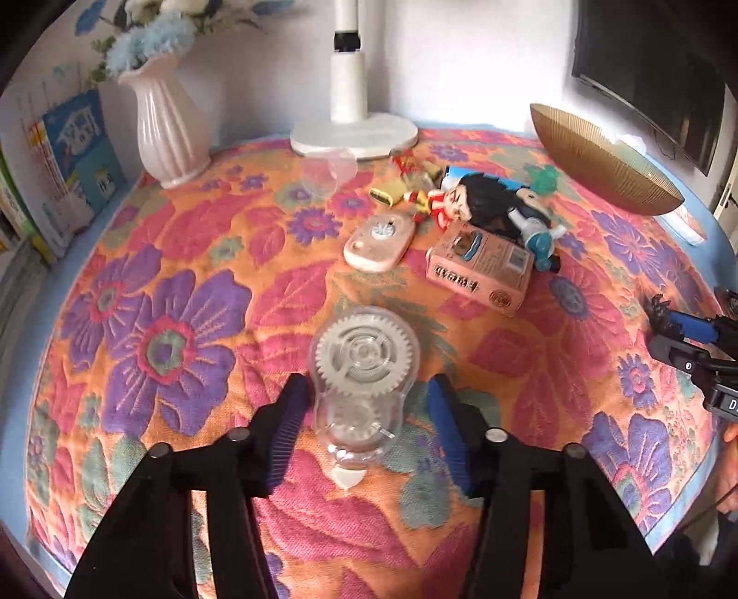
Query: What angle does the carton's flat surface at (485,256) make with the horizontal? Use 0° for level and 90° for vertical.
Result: 2 degrees
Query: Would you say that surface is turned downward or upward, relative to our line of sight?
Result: Upward
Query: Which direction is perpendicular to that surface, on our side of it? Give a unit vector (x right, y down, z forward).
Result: (-0.02, -0.61, -0.79)
